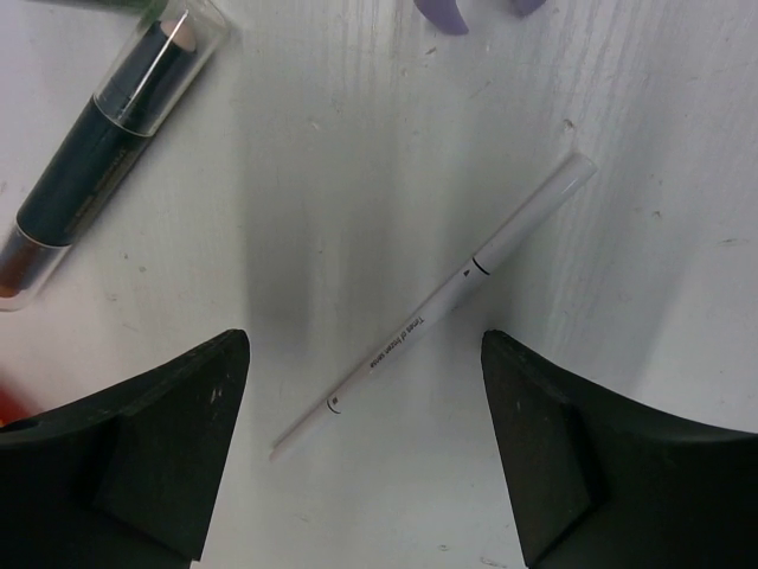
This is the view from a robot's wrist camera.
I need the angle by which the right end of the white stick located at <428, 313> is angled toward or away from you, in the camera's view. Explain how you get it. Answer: Ends: right <590, 160>; left <270, 459>
Axis, left to right (right, down, forward): [0.64, -0.66, -0.40]
Result: Toward me by 27°
